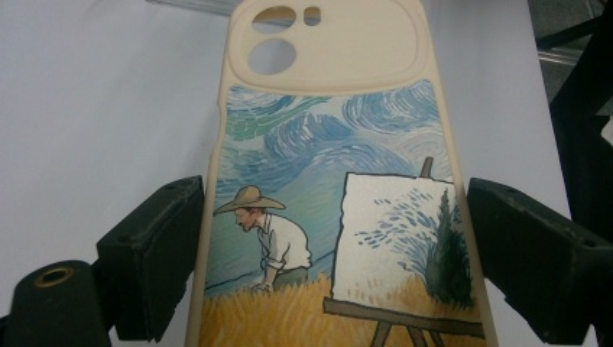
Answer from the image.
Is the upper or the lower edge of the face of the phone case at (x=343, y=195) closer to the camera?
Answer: the lower edge
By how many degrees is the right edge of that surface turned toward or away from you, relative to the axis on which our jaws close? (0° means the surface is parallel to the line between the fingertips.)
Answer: away from me by 1 degree
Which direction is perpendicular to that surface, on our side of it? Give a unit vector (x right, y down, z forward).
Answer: (0.01, -0.42, -0.91)
